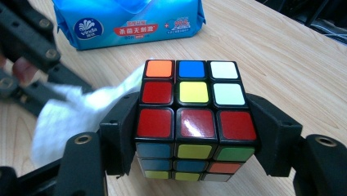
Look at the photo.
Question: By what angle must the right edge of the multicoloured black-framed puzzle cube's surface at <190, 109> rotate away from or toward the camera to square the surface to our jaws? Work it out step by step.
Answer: Normal (right, down, forward): (0.03, -0.59, -0.80)
Line between the fingertips: (1.00, 0.01, 0.01)
Result: turn it 1° toward the camera

